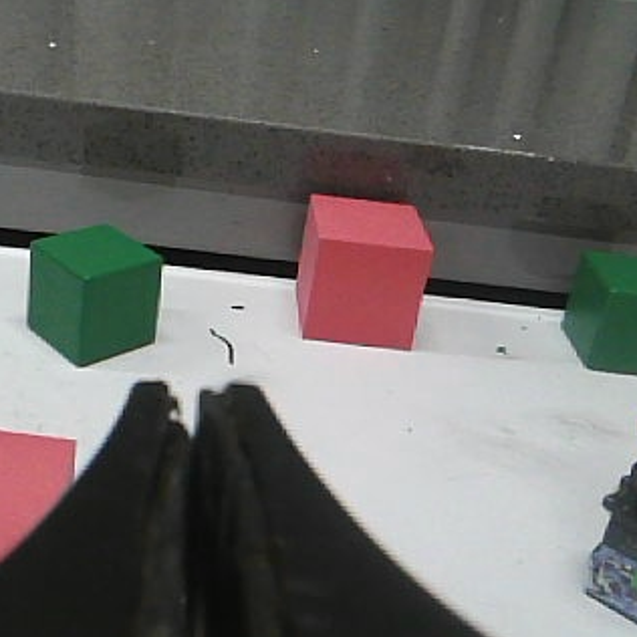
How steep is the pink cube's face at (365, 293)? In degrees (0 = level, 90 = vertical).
89 degrees.
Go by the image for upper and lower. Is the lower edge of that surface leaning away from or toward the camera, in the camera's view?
Away.
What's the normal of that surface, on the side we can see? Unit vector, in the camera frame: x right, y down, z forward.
[0.07, 0.50, -0.87]
